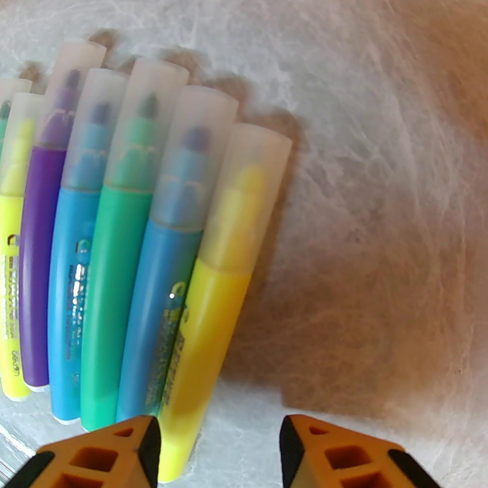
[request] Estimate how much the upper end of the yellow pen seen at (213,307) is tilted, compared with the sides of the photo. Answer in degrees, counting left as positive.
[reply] -16
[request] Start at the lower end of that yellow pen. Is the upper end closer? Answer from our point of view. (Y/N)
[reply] Y
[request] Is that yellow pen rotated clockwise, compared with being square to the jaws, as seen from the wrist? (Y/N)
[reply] Y
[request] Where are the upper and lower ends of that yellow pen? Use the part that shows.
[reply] (264,128) and (160,481)
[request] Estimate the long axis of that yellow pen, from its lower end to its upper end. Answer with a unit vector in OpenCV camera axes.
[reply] [0.28, -0.94, -0.17]
